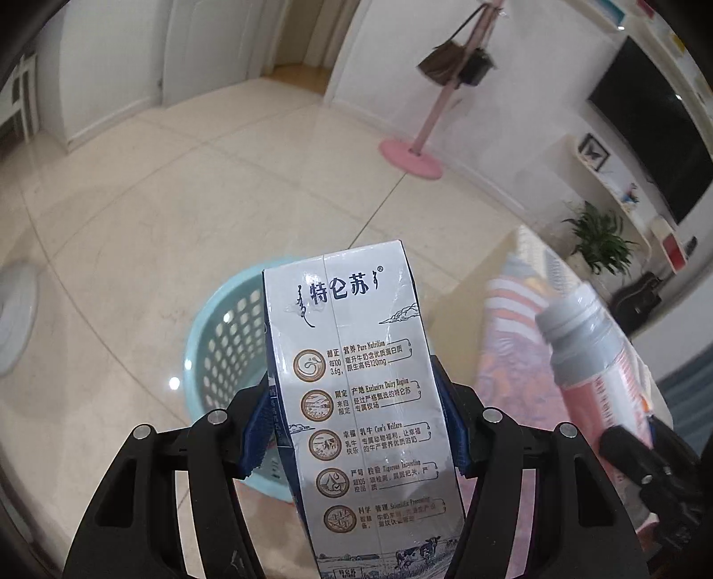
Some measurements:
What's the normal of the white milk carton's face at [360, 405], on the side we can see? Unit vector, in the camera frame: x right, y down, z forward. (-0.06, -0.32, -0.94)
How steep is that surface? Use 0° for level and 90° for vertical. 27 degrees
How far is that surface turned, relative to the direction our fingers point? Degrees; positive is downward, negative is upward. -33
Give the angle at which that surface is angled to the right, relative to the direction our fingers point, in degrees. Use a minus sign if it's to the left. -5
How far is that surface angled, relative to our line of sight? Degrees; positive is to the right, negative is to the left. -3
